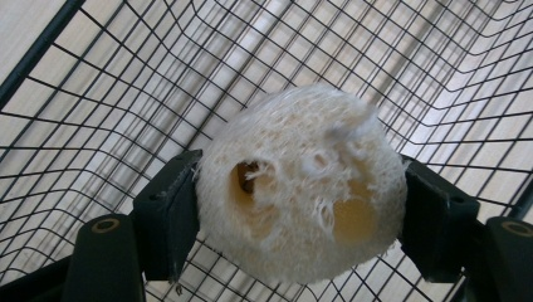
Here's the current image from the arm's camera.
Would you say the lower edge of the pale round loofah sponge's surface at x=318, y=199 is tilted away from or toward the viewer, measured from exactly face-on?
Away from the viewer
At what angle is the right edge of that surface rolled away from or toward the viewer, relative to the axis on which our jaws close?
2 deg away from the viewer
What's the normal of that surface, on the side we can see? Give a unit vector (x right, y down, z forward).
(0.03, 0.15, -0.99)
